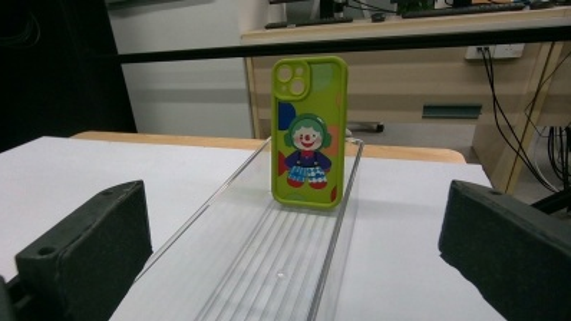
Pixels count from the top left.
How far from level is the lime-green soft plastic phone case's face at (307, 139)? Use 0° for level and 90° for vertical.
74°
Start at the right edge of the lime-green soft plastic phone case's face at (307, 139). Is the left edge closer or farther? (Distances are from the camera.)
farther
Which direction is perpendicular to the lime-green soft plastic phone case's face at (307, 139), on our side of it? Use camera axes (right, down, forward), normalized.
[-0.31, 0.14, -0.94]
